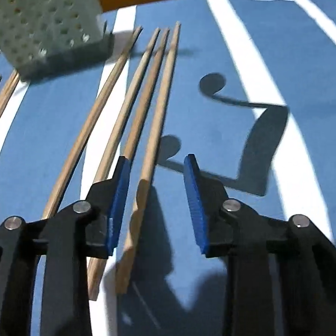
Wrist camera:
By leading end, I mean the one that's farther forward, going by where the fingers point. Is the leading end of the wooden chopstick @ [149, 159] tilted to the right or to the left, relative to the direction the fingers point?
right

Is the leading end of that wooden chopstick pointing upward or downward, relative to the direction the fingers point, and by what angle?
35 degrees up

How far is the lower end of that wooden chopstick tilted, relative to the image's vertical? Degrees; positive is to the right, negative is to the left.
-12

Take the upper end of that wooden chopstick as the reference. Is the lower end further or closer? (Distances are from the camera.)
closer

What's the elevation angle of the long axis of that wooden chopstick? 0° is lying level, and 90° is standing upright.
0 degrees

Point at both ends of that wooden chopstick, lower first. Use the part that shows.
[120, 293] and [178, 22]

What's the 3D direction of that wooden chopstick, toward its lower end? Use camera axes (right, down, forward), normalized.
(-0.15, 0.90, -0.41)

